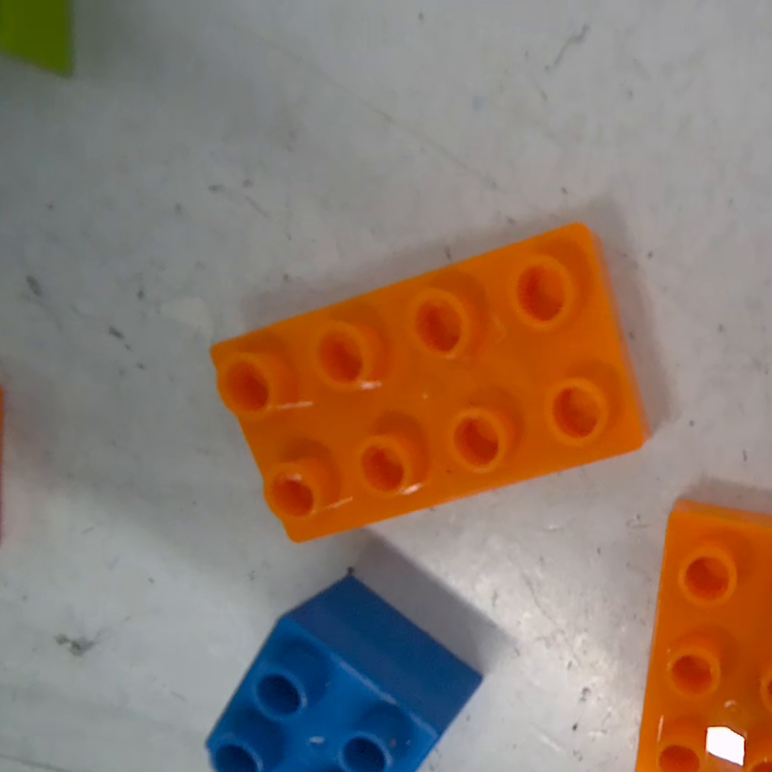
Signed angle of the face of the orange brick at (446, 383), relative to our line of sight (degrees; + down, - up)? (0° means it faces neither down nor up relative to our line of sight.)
4
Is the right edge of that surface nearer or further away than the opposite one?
Nearer.
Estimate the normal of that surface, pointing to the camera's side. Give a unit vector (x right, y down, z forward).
x=-0.48, y=0.07, z=-0.87
